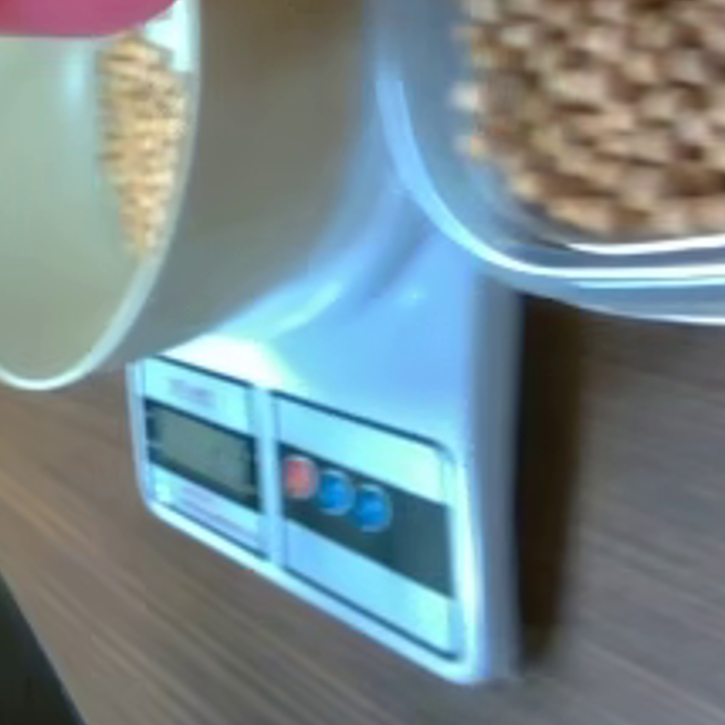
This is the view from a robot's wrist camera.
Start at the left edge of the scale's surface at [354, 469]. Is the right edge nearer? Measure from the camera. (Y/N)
Y
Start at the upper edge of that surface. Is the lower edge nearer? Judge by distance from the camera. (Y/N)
N
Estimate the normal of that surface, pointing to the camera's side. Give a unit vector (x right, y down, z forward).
[-0.75, 0.19, -0.64]
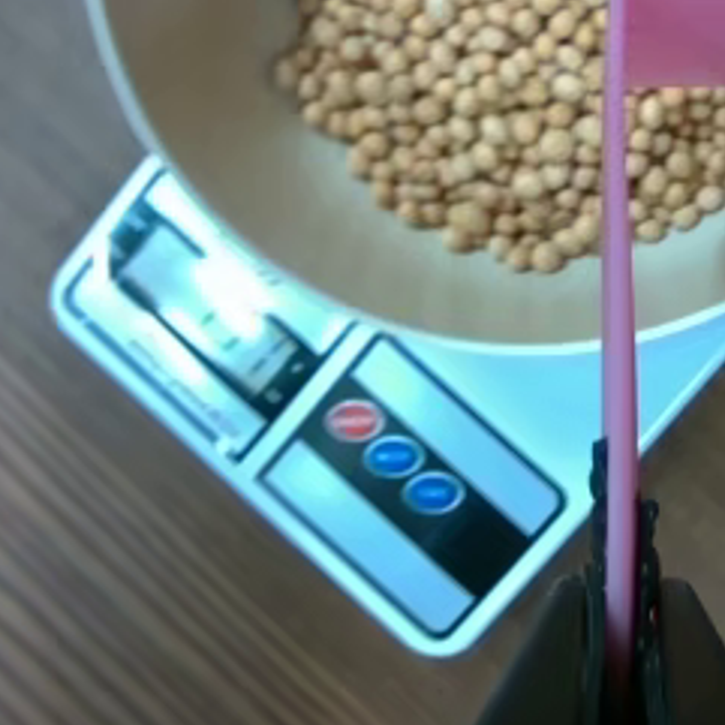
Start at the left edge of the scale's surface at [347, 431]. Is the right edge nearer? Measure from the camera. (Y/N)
Y
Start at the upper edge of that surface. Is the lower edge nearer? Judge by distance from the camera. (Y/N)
N
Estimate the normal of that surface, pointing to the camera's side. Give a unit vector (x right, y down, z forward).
[-0.35, 0.14, -0.93]
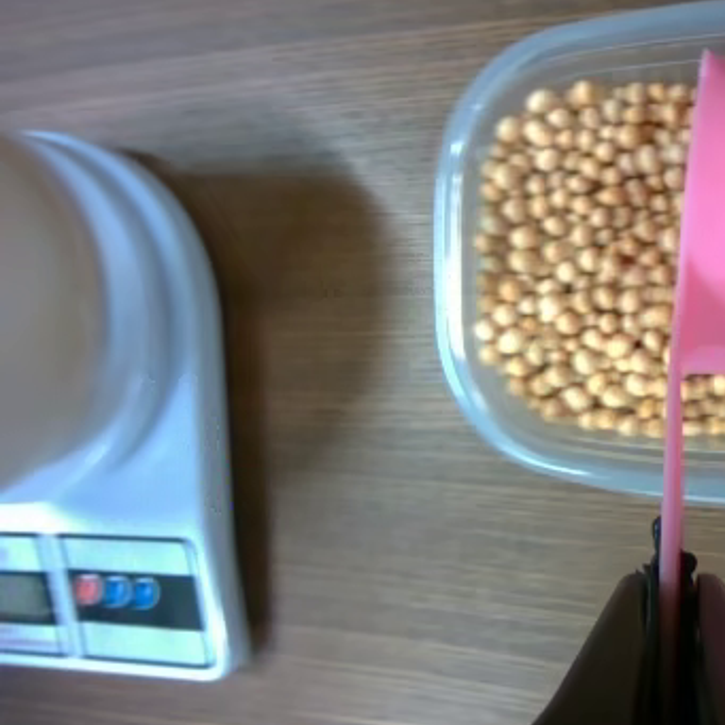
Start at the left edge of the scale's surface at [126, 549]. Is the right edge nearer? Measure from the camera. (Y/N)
Y
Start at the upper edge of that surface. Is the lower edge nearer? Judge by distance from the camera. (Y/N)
N
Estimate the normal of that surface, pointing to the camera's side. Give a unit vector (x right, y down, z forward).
[-0.58, 0.16, -0.80]
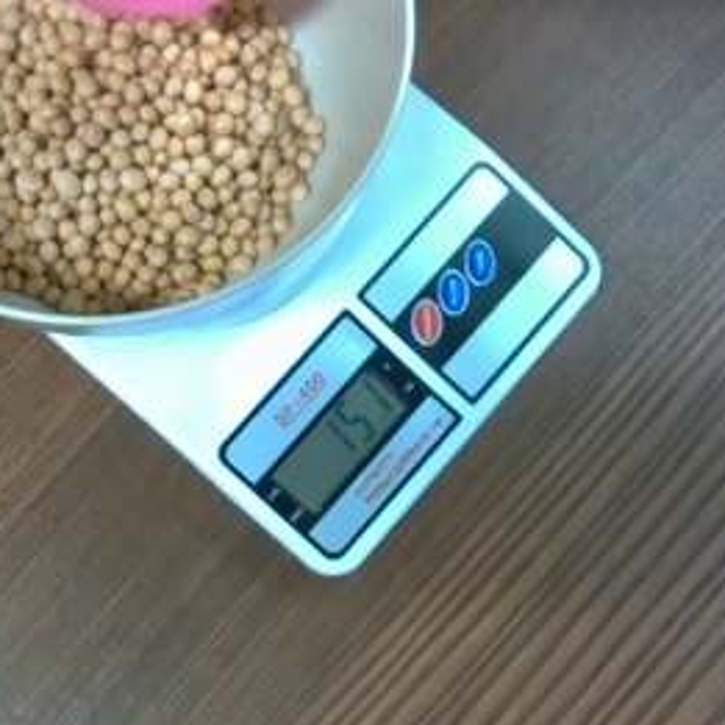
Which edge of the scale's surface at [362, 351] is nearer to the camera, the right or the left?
left
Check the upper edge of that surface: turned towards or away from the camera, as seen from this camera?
away
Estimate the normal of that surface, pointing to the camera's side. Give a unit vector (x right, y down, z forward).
[0.23, -0.17, -0.96]
